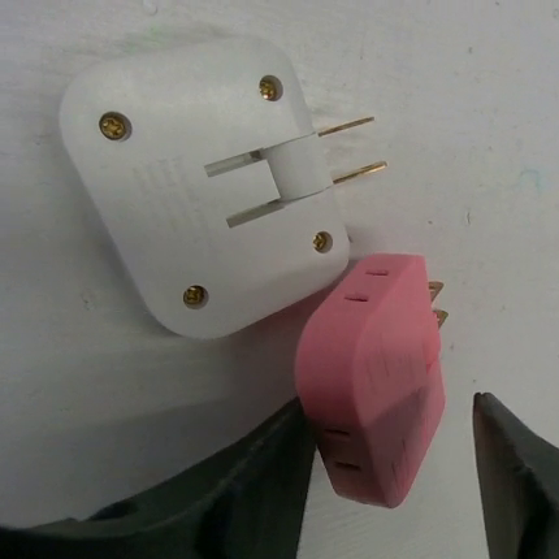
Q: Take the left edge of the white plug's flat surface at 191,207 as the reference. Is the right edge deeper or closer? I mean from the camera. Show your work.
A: Normal (right, down, forward): [0.38, 0.12, -0.92]
Result: deeper
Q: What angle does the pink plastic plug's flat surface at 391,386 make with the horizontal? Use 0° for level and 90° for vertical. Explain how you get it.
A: Normal (right, down, forward): [0.79, 0.02, -0.61]
Up: [0.37, 0.14, -0.92]
Result: 31 degrees
